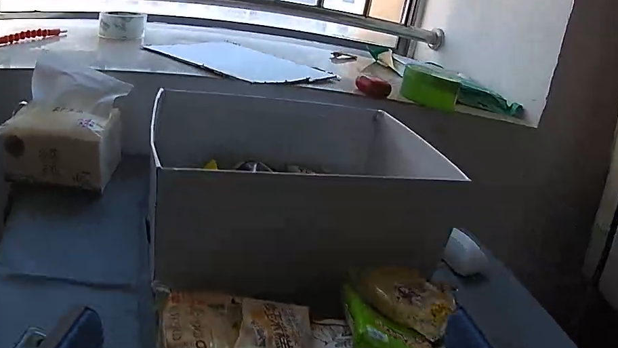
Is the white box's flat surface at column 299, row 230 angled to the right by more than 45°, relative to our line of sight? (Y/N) N
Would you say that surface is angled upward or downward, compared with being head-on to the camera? downward
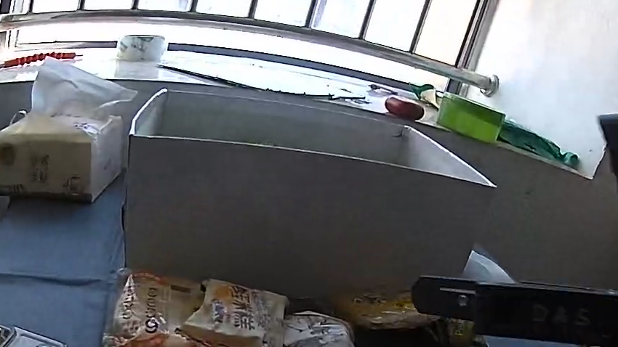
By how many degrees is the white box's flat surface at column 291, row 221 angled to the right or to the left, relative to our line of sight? to the right by 12°
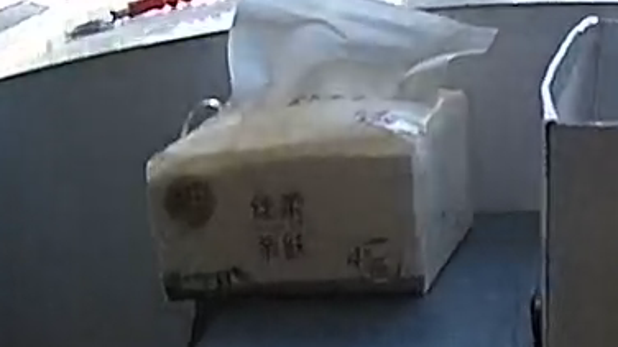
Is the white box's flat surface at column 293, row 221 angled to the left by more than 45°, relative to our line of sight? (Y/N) N
